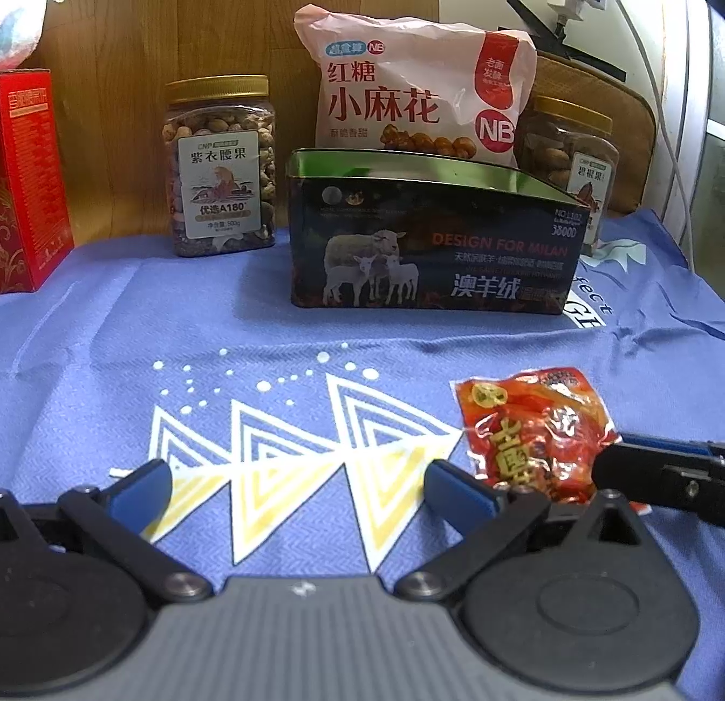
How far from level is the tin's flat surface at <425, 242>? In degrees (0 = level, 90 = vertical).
88 deg
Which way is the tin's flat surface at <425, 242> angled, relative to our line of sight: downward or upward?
down
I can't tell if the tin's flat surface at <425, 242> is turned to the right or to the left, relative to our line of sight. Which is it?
right
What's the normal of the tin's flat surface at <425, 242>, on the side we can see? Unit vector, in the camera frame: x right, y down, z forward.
x=0.11, y=0.58, z=-0.81
